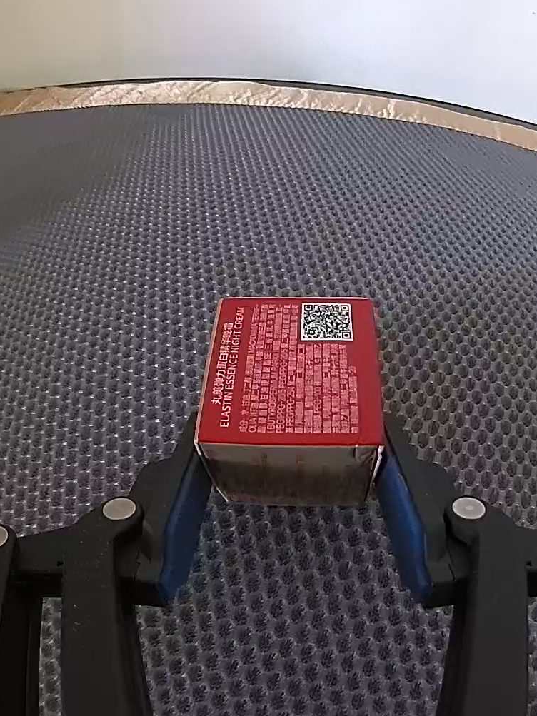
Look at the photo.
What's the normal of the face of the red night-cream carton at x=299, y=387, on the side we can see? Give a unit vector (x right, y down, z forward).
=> [-0.10, -0.60, -0.79]
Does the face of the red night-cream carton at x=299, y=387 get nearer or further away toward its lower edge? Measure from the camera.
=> Nearer
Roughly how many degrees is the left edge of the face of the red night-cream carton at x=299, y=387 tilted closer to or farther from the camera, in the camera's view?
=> Farther by 3 degrees
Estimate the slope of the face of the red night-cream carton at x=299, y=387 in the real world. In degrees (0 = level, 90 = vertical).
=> 2 degrees
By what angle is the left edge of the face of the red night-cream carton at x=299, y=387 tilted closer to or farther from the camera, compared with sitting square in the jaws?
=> Farther by 3 degrees
